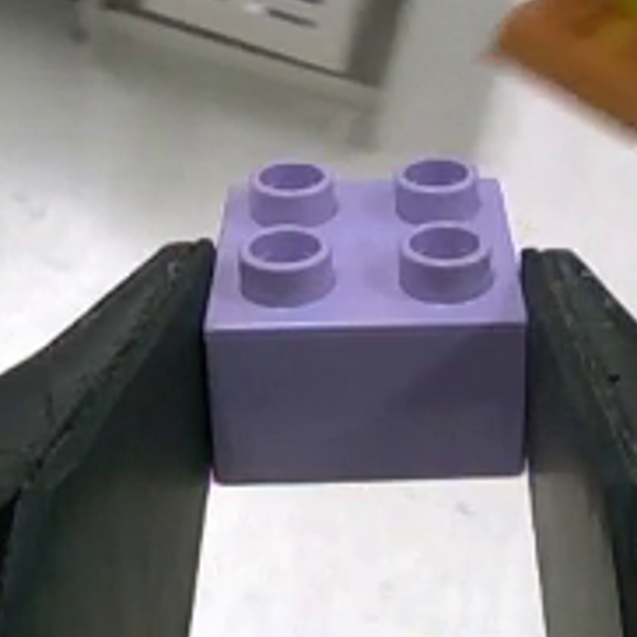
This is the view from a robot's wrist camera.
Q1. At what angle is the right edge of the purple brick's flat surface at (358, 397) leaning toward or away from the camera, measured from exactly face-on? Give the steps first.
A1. Normal (right, down, forward): x=0.00, y=0.62, z=-0.79
Result: Away by 2°

